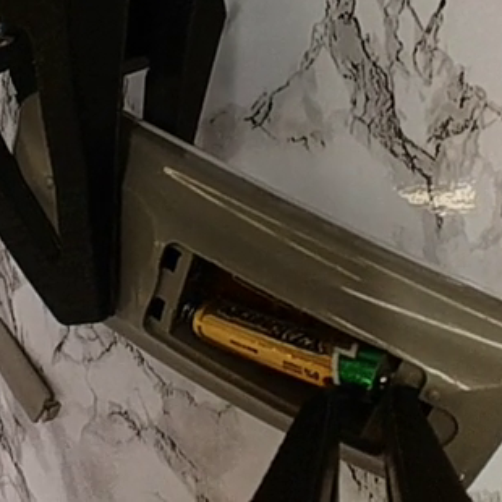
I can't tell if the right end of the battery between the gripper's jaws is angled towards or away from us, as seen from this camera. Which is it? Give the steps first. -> Ends: right x=387, y=377; left x=190, y=312
Axis, left to right (right, down, forward): (0.86, 0.25, -0.44)
Result: Towards us
